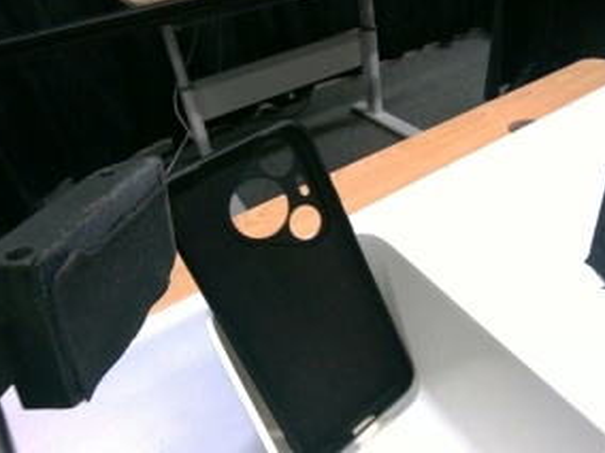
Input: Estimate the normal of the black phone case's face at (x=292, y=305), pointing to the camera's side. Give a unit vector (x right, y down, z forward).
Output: x=0.35, y=0.12, z=-0.93
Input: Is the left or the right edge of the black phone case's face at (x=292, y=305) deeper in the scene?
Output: right
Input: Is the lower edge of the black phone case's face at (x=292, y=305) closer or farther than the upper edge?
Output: farther
